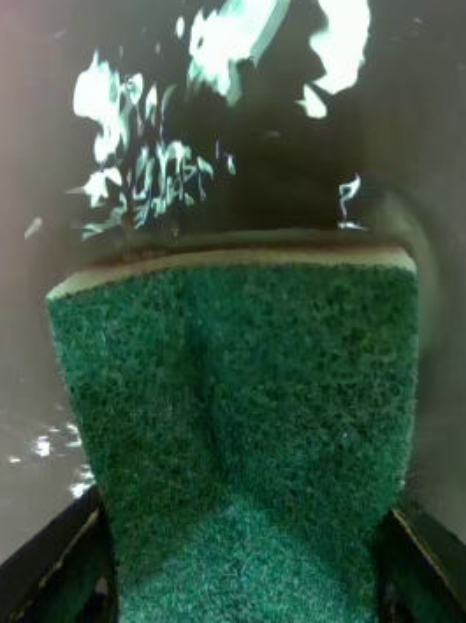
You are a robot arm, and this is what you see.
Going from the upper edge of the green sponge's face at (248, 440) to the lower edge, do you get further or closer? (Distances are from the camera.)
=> further
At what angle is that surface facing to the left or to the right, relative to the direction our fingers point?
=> 4° to the left
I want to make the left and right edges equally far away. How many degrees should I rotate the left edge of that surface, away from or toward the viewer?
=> turn it 5° toward the viewer
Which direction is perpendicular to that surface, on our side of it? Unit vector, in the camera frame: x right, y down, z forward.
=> [-0.10, 0.24, -0.97]
